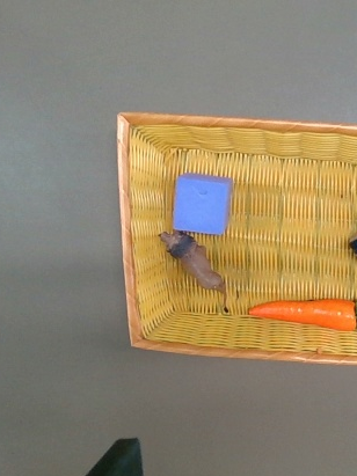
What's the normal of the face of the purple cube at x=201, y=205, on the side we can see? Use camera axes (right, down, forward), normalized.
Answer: x=-0.25, y=0.14, z=-0.96
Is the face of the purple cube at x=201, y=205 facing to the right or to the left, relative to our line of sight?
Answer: Left
